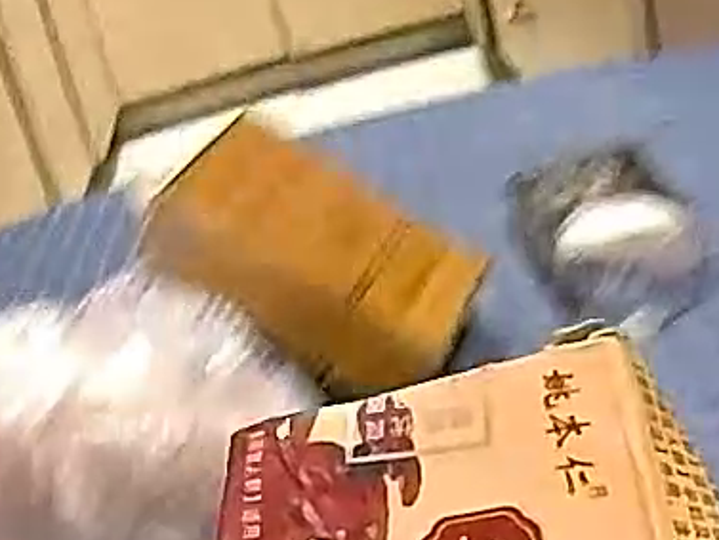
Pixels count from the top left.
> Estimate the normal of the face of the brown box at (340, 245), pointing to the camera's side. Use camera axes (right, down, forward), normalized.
[0.42, -0.67, -0.61]
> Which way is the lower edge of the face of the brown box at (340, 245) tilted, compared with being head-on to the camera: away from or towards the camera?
towards the camera
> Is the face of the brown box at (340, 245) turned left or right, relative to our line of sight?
right
